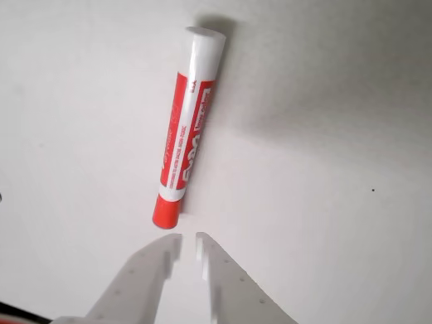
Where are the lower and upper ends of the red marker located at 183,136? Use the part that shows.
163,227 and 206,29

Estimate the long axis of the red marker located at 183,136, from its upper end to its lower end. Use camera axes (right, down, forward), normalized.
[-0.26, 0.82, 0.51]

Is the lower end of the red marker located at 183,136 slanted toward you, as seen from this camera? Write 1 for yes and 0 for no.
0

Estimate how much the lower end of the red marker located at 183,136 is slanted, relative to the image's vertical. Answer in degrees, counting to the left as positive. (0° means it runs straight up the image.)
12

